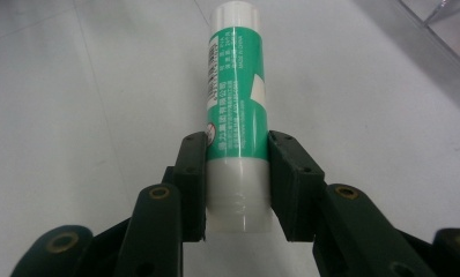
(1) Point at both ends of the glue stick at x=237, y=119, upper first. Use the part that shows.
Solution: x=232, y=1 and x=242, y=231
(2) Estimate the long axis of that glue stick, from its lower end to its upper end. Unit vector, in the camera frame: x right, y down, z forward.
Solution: [-0.03, -0.96, 0.28]
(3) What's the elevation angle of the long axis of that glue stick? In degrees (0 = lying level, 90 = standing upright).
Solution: 3 deg
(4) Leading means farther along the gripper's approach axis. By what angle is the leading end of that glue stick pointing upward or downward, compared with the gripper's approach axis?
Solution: Up by 55 deg
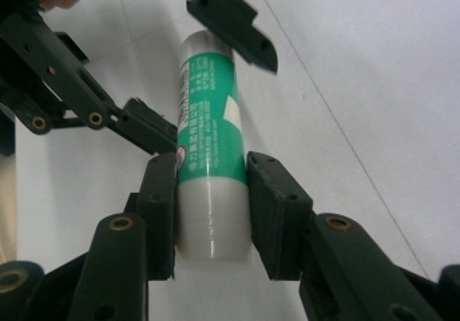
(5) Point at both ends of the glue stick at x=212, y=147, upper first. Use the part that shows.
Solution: x=207, y=30 and x=217, y=261
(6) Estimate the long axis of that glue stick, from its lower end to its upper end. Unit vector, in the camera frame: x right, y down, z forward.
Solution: [-0.07, -0.89, 0.45]
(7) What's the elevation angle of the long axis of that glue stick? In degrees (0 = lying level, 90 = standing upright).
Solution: 7 deg
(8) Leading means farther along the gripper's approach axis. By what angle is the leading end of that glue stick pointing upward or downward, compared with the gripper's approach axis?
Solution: Up by 45 deg
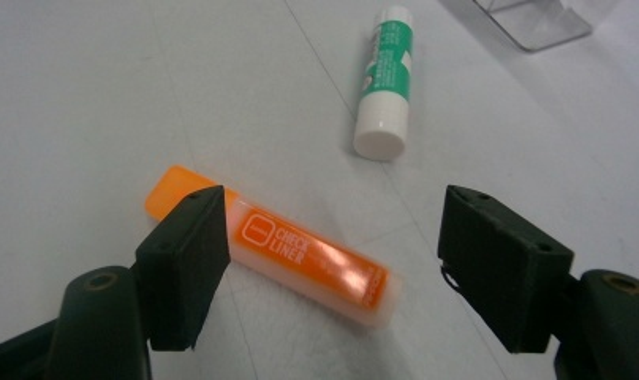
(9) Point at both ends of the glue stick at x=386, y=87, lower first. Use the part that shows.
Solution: x=377, y=159 and x=397, y=7
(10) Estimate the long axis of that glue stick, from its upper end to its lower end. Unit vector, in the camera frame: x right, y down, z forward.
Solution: [-0.18, 0.89, -0.43]
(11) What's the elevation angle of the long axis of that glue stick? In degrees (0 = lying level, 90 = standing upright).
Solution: 2 deg
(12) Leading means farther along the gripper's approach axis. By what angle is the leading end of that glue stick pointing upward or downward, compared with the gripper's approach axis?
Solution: Up by 47 deg
